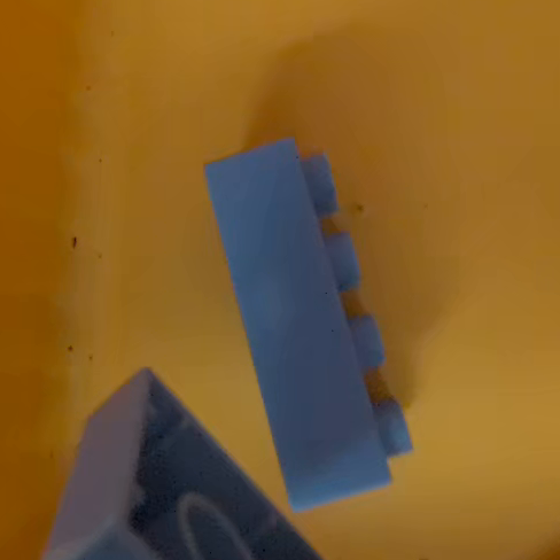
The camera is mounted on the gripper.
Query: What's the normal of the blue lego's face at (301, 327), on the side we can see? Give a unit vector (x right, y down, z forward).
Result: x=-0.09, y=-0.10, z=-0.99
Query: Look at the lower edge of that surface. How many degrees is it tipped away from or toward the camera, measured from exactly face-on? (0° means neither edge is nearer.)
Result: toward by 3 deg
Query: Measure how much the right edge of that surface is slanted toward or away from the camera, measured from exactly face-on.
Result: toward by 4 deg
